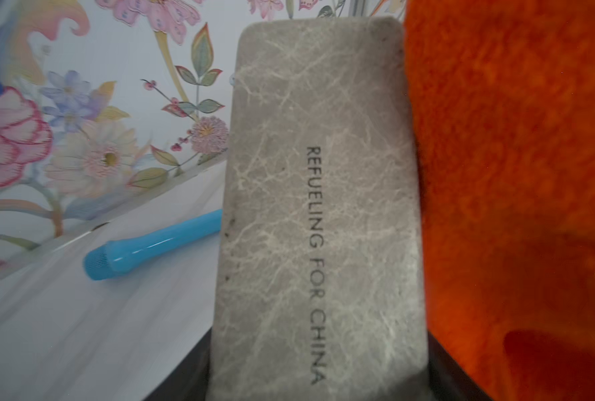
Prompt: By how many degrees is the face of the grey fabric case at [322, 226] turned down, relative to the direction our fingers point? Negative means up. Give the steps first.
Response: Normal (right, down, forward): x=-0.11, y=-0.17, z=-0.98
Fingers: x=0.08, y=-0.47, z=0.88
Result: -38

